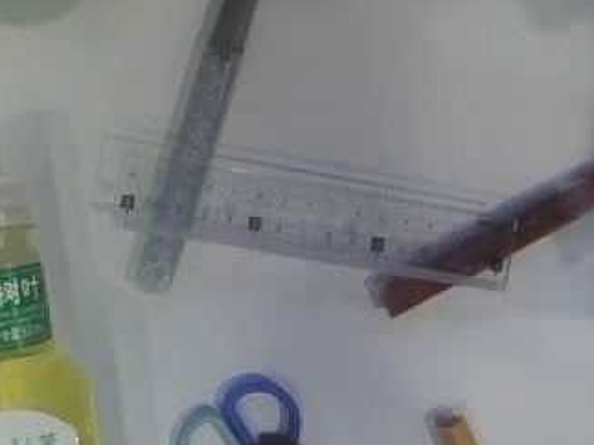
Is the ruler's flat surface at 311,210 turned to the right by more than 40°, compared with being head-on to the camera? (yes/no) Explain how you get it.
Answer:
Normal (right, down, forward): [0.38, -0.03, -0.93]
Result: No
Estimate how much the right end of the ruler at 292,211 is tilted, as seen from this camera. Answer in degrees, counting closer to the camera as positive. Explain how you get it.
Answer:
Ends: right 515,249; left 96,177
Axis, left to right (right, down, forward): [0.91, 0.17, 0.38]
Result: -23
